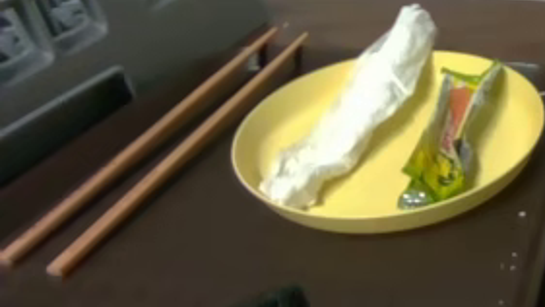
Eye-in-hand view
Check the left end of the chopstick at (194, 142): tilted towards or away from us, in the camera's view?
towards

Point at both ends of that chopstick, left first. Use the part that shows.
(53, 274) and (308, 34)

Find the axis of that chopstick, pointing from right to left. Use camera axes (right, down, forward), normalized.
x=-0.48, y=0.62, z=-0.63

